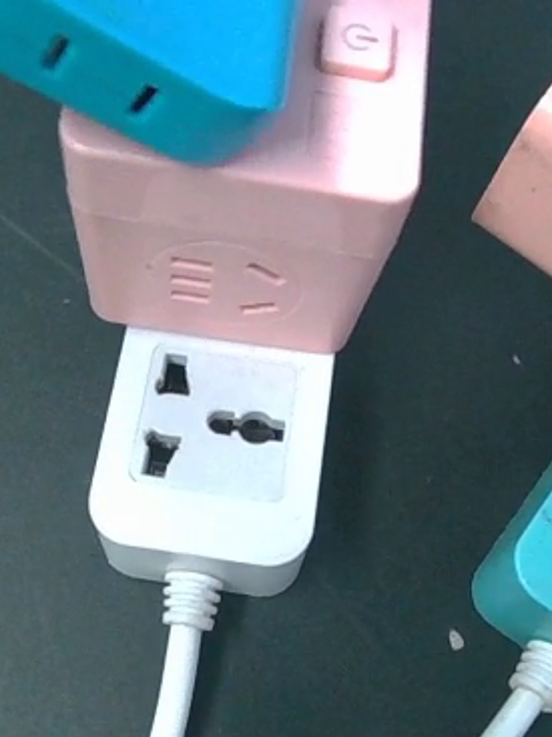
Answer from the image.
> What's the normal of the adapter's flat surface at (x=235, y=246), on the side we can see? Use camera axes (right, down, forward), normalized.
x=-0.14, y=0.87, z=-0.47
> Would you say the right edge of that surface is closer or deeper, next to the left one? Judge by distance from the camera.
closer
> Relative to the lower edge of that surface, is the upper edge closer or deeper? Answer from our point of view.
closer
